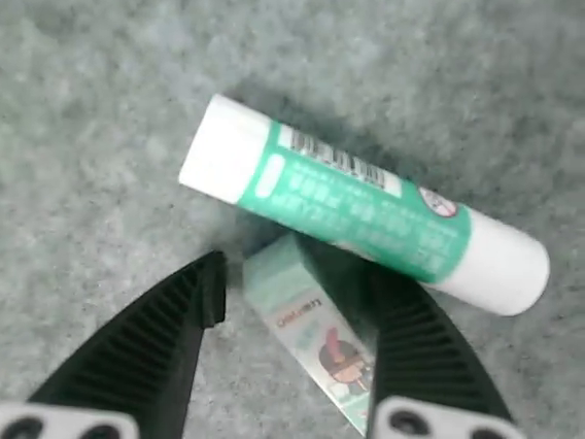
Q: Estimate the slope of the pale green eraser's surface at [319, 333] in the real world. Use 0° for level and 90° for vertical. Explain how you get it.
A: Normal (right, down, forward): (0.03, 0.36, -0.93)
Up: (0.07, 0.39, -0.92)
Result: 3 deg
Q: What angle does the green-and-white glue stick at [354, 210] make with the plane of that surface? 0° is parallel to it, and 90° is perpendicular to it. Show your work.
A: Ends: left [193, 138]; right [541, 294]
Axis, right to left (right, down, forward): (-0.89, -0.38, -0.25)
Other normal: (0.03, 0.36, -0.93)
Result: 3 deg
